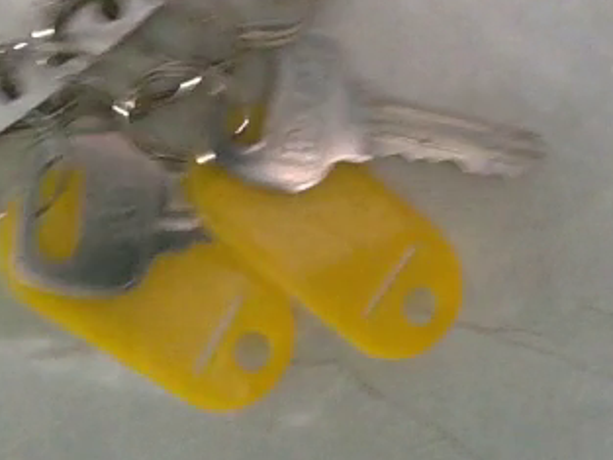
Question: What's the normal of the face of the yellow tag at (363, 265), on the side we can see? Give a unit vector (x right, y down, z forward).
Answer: (0.20, 0.28, -0.94)

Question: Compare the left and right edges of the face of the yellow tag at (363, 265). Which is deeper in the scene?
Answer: right

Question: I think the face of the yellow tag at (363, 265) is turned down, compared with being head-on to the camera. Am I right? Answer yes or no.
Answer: yes

